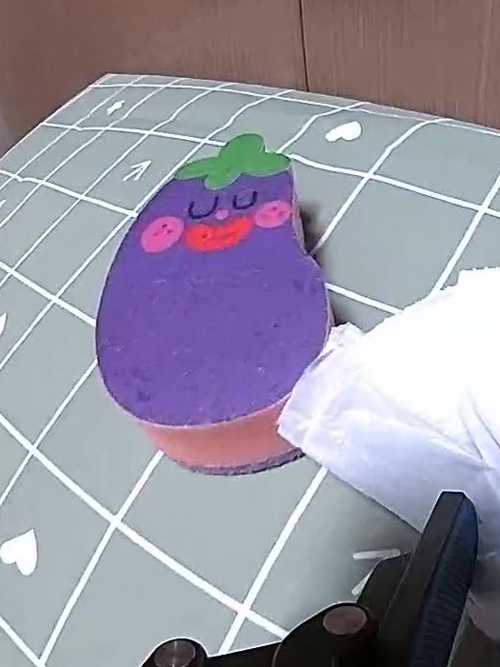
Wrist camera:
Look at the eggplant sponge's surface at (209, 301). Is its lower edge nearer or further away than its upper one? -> nearer
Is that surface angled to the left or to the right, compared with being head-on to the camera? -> left
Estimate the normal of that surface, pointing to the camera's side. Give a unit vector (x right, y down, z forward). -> x=-0.26, y=-0.59, z=-0.77
